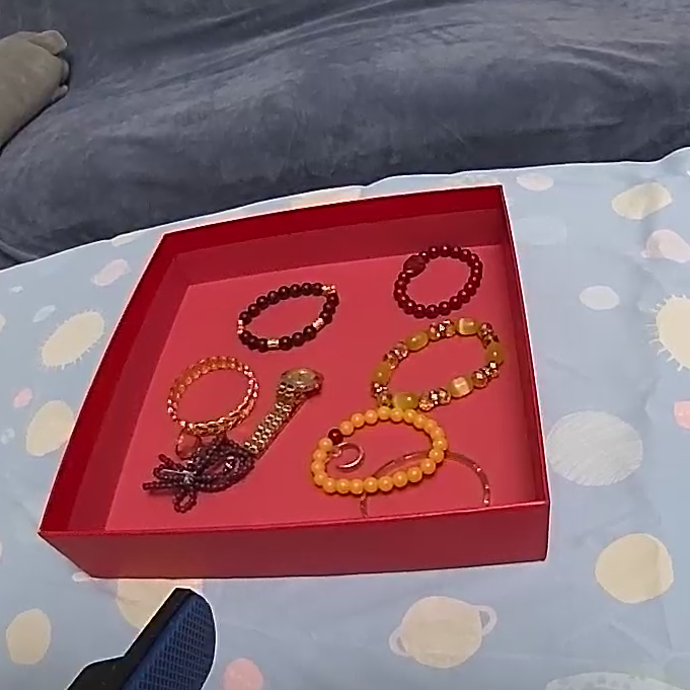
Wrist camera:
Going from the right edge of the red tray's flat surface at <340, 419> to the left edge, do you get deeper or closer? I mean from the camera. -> Deeper.
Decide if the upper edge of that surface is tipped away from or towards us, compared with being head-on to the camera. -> Away.
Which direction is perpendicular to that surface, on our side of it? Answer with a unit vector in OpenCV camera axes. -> x=-0.23, y=-0.71, z=-0.67
